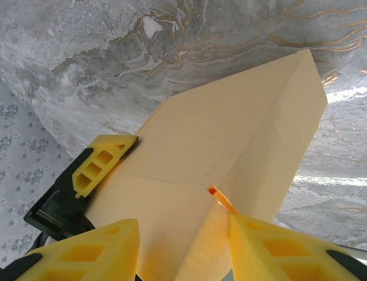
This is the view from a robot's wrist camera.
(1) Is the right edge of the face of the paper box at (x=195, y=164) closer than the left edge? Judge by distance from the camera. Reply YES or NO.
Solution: YES
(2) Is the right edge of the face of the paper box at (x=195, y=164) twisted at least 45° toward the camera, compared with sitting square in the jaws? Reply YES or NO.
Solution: NO
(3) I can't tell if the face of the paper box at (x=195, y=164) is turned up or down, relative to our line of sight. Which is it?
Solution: Up
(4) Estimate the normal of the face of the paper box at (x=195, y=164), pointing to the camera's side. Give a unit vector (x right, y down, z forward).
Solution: [-0.58, -0.69, -0.44]
